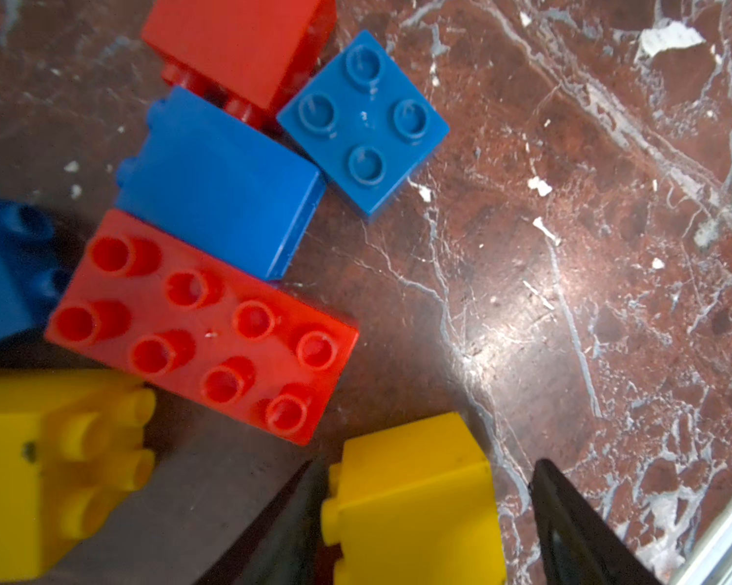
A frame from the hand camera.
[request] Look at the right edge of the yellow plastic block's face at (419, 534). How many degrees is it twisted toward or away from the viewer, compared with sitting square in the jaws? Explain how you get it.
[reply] Normal (right, down, forward): [-0.01, 0.07, -1.00]
Line between the fingertips: [0.98, 0.00, -0.18]
Result: away from the viewer by 9°
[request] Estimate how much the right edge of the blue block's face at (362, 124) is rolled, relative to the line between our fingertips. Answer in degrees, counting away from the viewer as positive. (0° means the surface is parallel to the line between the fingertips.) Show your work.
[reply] Normal (right, down, forward): [-0.01, 0.06, -1.00]
Line between the fingertips: [0.98, 0.00, -0.18]
Result: 9
